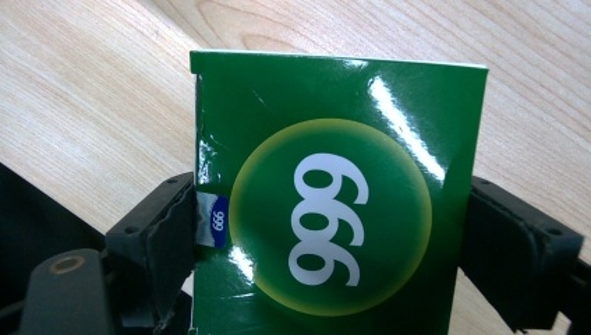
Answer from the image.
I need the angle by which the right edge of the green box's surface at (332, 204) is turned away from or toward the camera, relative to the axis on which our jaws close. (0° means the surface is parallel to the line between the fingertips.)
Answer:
toward by 3°
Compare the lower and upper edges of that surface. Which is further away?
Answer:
lower
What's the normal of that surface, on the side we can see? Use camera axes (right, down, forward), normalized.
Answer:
(-0.05, 0.19, -0.98)
